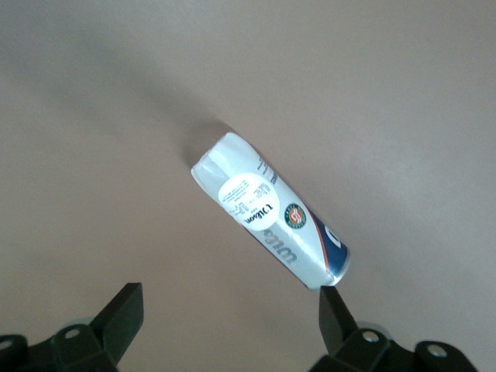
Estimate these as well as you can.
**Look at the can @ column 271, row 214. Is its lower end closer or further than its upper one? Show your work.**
Ends: lower column 336, row 283; upper column 209, row 148
Axis, upper to lower (right, down, forward): (0.67, 0.71, 0.19)
Result: further

